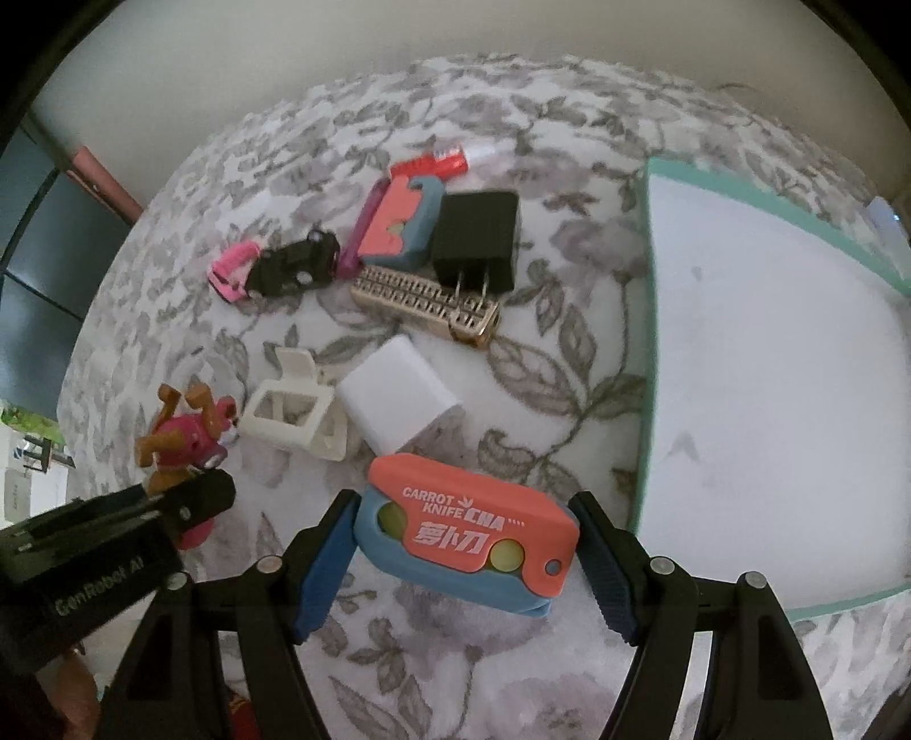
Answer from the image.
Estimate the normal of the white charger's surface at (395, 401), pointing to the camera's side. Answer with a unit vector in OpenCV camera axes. (-0.14, -0.42, -0.90)
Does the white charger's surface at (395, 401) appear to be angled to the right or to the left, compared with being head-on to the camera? To the left
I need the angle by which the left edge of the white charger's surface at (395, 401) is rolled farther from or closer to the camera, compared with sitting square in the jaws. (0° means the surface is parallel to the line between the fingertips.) Farther from the camera by 7 degrees
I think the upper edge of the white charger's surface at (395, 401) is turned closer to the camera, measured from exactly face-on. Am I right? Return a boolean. False
